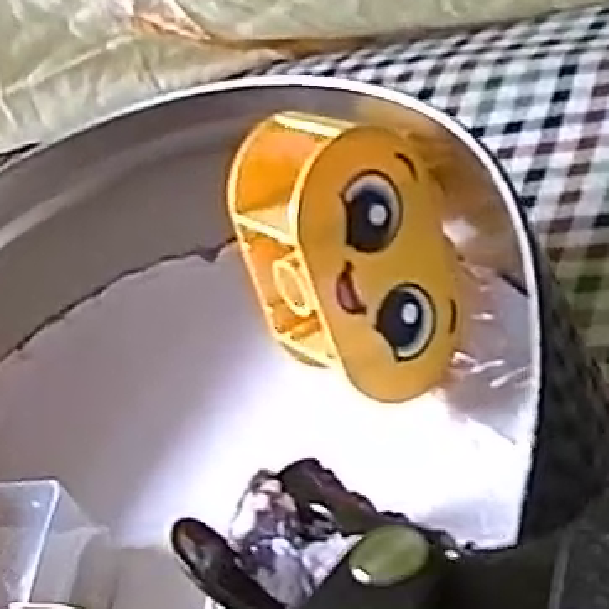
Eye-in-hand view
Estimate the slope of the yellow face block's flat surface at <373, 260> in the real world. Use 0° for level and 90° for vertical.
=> 86 deg.
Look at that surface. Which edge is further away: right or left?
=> Right.
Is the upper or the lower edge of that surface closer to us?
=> Upper.
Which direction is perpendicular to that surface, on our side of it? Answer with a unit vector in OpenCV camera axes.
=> x=0.49, y=0.21, z=-0.84
